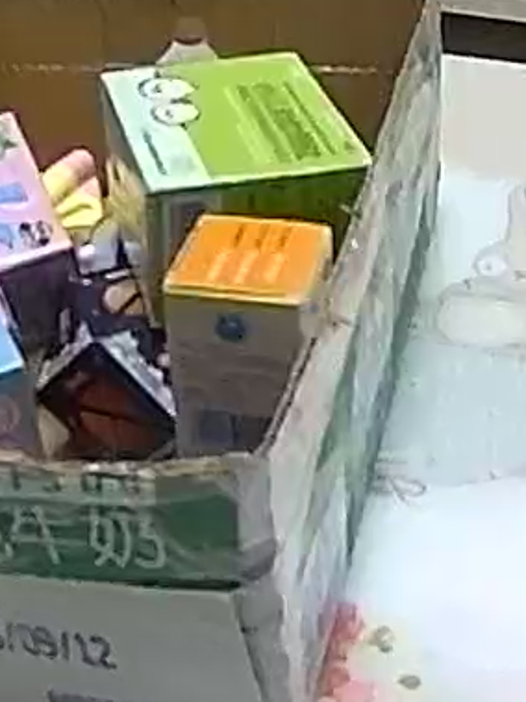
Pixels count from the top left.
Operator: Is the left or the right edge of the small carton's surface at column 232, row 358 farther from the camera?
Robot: the left edge
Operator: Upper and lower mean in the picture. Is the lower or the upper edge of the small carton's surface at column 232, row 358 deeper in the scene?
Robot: the lower edge
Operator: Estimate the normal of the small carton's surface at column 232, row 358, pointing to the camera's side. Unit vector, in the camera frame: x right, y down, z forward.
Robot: [-0.20, 0.57, -0.80]
